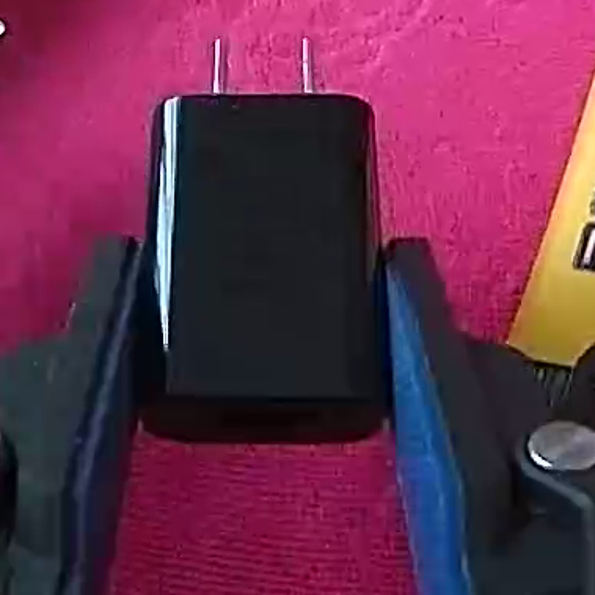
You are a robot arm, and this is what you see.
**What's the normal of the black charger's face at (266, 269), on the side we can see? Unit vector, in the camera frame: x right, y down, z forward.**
x=0.08, y=-0.37, z=-0.92

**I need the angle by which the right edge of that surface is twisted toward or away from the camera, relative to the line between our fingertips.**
2° away.

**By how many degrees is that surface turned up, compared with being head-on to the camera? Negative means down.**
24

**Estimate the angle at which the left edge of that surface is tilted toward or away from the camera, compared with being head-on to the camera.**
3° toward.

